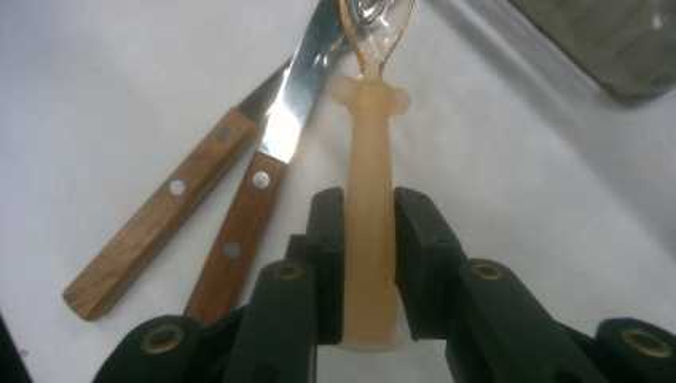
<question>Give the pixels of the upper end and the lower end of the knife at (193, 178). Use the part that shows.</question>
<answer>(290, 66) and (75, 315)</answer>
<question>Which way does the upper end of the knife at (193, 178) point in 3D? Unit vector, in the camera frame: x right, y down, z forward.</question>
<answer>[0.64, -0.77, 0.07]</answer>
